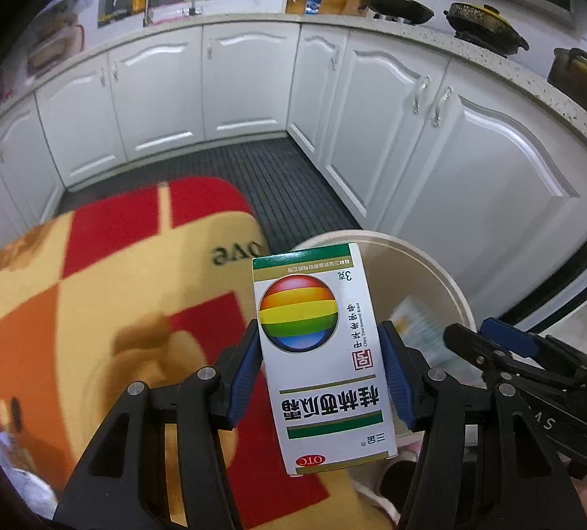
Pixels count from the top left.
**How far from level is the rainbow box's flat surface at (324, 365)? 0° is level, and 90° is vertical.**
17°.

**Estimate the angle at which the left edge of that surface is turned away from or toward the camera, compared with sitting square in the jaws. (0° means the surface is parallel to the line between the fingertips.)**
Toward the camera by 2°.

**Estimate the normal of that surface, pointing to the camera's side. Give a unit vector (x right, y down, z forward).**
(-0.05, -0.35, -0.94)

